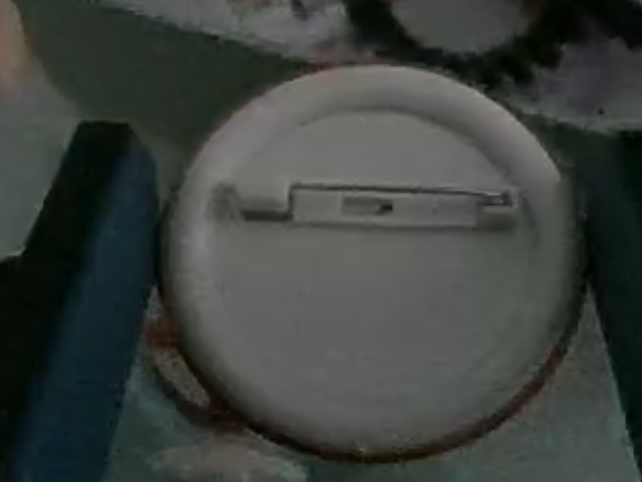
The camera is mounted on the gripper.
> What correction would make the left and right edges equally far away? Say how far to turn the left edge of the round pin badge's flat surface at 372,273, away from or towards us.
Turn it away from us by 3°.
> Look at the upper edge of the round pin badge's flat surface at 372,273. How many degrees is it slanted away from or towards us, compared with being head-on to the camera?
Away by 16°.
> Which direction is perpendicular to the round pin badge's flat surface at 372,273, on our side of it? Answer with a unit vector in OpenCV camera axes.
[0.01, -0.31, -0.95]
